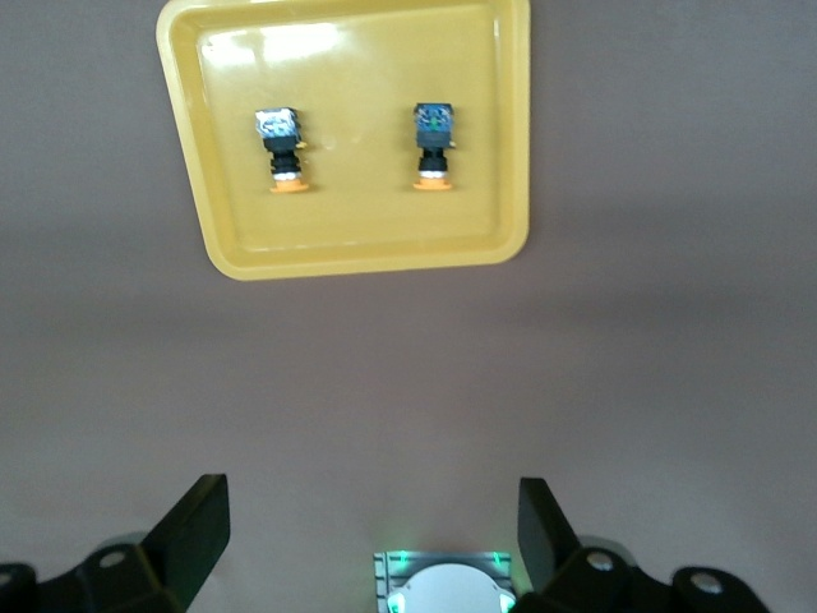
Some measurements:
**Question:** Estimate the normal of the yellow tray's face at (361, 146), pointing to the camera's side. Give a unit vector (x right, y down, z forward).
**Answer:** (-0.03, 0.38, -0.93)

